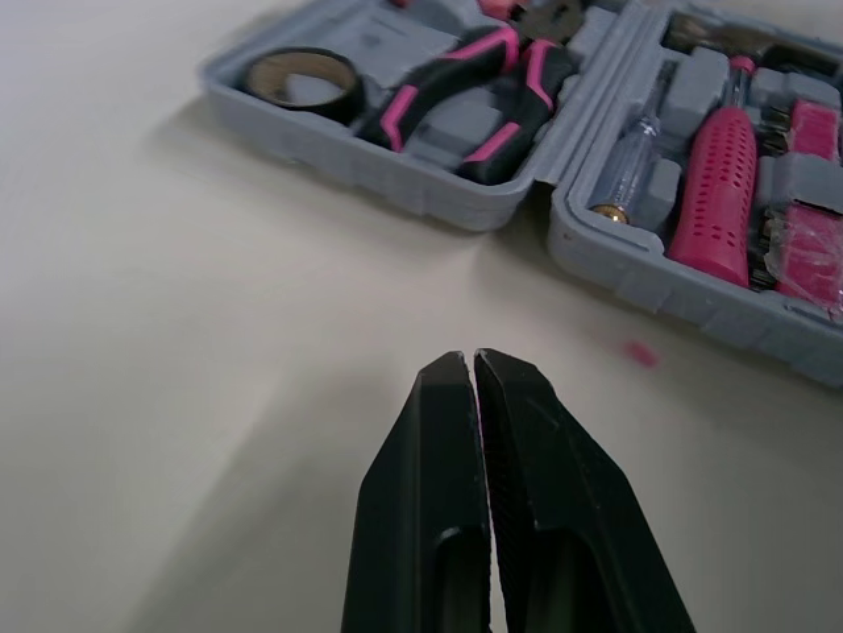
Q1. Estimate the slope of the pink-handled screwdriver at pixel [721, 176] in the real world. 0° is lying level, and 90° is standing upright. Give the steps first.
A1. Ends: upper [741, 56]; lower [703, 283]
Axis, lower to upper (right, down, forward): (0.44, -0.67, 0.59)
Up: (0.10, -0.55, -0.83)
Result: 4 degrees

